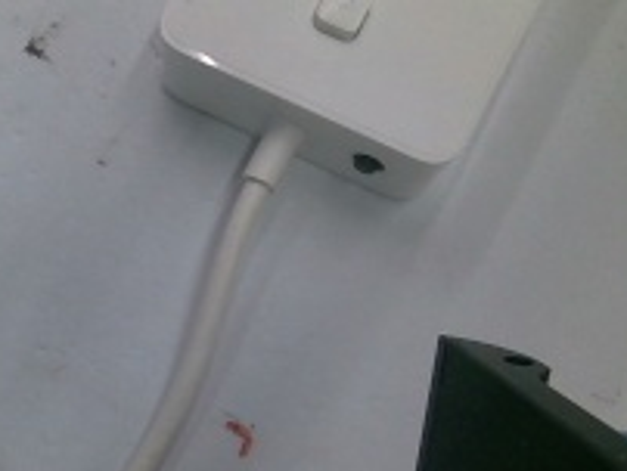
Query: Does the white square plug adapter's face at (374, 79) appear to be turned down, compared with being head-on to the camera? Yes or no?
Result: no
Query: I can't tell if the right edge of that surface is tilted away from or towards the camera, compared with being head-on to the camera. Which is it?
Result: away from the camera
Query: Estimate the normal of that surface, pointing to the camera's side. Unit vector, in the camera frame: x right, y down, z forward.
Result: x=0.16, y=-0.25, z=-0.95
